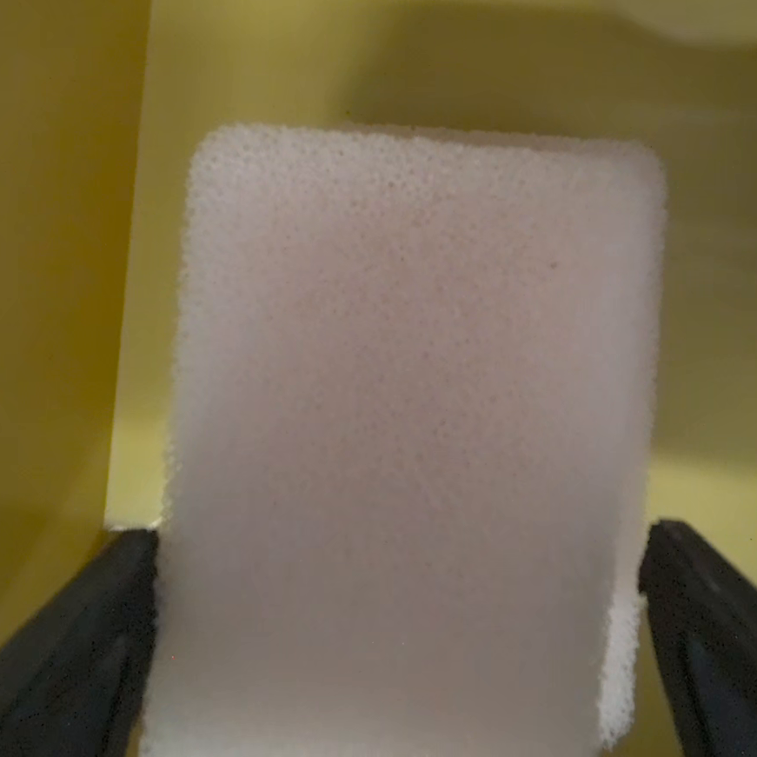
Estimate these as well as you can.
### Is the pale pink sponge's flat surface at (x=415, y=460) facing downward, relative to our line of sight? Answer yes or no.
yes

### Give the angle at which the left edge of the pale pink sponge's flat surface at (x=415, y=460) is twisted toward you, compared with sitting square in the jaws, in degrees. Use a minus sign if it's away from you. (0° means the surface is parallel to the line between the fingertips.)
-1

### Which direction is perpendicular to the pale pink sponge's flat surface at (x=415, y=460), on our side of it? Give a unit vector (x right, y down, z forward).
[-0.06, 0.21, -0.98]

